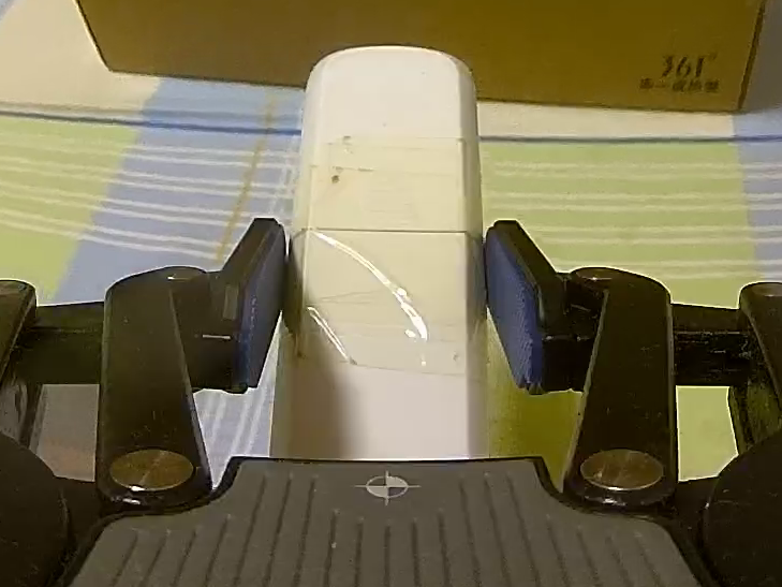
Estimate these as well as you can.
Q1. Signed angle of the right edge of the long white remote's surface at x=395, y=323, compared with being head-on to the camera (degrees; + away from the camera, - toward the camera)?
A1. 0

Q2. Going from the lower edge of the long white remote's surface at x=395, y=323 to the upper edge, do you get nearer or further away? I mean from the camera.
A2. Further away

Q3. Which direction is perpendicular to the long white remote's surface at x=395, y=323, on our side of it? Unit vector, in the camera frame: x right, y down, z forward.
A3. (-0.01, -0.36, -0.93)

